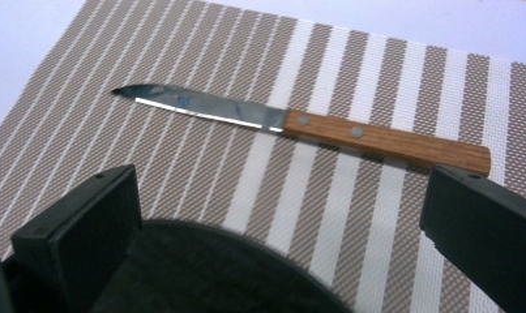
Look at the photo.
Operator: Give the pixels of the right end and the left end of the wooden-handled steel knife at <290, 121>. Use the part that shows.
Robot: <491, 164> and <113, 85>
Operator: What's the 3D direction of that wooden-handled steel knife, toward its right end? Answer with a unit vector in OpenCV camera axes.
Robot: x=0.95, y=0.23, z=-0.22
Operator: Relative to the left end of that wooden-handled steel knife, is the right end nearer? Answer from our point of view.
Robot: Yes
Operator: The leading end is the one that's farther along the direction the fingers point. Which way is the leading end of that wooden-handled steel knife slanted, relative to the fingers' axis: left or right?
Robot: Left
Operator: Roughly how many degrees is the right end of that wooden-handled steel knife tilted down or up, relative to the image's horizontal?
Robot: 12° down
